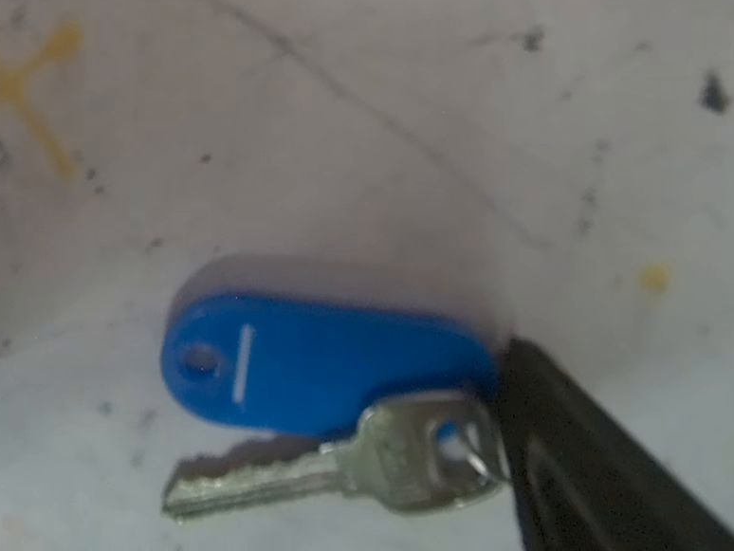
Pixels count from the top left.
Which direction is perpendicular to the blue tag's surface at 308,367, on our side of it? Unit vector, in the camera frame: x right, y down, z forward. (0.16, 0.53, -0.83)
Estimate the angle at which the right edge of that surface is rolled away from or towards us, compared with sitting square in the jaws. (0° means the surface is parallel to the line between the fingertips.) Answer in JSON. {"direction": "towards", "degrees": 3}
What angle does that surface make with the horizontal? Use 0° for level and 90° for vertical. 1 deg
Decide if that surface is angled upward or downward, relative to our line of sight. down
